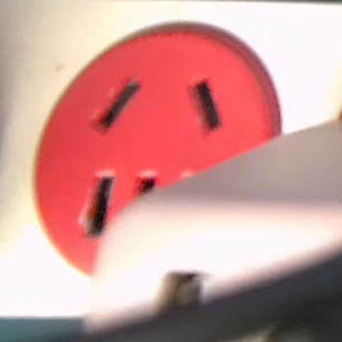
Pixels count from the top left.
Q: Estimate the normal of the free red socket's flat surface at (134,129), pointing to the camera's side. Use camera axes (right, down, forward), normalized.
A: x=-0.48, y=0.00, z=-0.88
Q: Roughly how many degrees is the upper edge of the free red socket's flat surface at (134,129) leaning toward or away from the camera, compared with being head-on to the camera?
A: 3° away from the camera
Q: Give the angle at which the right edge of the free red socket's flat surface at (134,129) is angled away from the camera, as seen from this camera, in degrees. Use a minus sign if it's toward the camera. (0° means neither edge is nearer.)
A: -31
